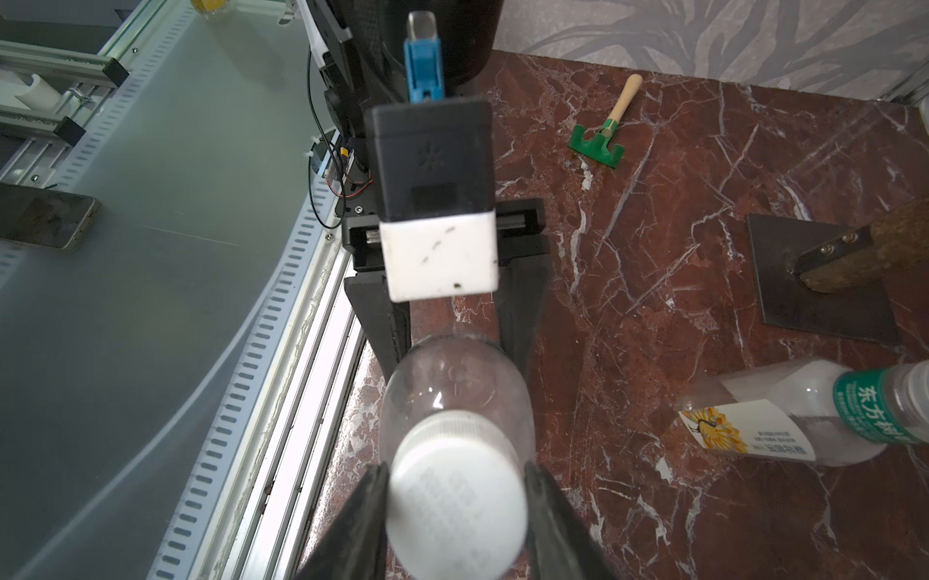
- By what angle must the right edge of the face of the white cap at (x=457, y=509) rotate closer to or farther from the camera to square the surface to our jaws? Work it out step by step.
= Normal (right, down, forward): (0.02, 0.05, -1.00)
Line between the fingertips: (1.00, 0.01, 0.03)
Result: 0°.
